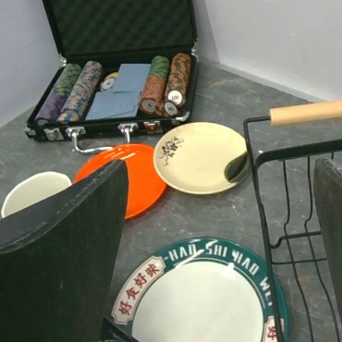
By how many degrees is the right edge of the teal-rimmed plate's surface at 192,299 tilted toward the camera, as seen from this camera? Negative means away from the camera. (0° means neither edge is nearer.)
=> 11
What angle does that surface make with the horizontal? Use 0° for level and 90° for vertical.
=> 4 degrees.
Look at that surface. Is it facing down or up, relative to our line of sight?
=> Up.
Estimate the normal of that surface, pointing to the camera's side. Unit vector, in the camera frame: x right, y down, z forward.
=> (-0.22, -0.61, -0.76)
